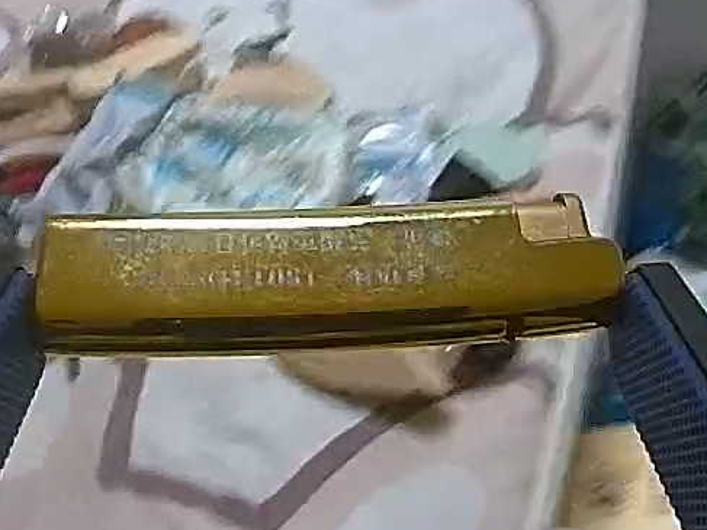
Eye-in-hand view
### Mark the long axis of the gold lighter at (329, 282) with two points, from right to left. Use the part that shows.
(622, 263) and (35, 284)

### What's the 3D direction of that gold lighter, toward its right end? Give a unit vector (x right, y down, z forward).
x=1.00, y=-0.04, z=0.05

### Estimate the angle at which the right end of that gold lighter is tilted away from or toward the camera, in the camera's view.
2 degrees away from the camera

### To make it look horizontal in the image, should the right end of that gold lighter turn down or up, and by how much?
turn it 2 degrees down

